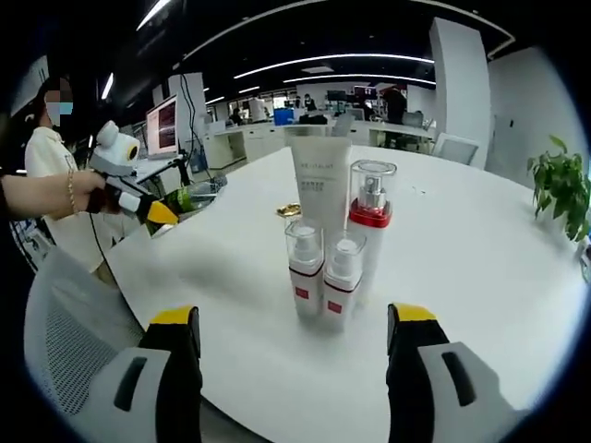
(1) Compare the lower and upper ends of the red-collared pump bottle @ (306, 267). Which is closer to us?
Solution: upper
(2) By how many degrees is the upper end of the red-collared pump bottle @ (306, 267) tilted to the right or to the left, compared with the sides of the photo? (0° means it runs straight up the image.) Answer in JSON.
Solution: {"direction": "left", "degrees": 4}
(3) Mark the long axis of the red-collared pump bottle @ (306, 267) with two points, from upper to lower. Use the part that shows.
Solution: (303, 218) and (309, 317)
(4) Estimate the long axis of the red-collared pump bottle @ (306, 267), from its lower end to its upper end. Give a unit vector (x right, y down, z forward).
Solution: x=-0.08, y=-0.91, z=-0.40
